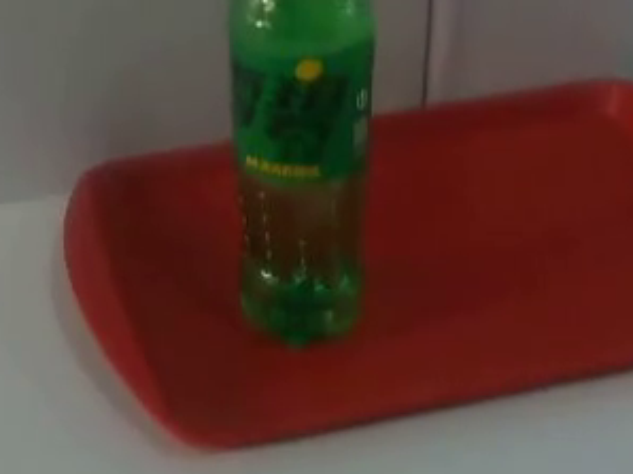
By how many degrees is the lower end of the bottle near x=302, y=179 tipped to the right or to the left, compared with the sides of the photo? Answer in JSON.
{"direction": "left", "degrees": 1}

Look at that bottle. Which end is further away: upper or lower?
Lower

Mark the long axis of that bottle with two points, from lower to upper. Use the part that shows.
x=299, y=345 and x=304, y=0

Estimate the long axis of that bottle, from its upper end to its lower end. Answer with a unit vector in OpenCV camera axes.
[-0.01, 0.80, 0.60]

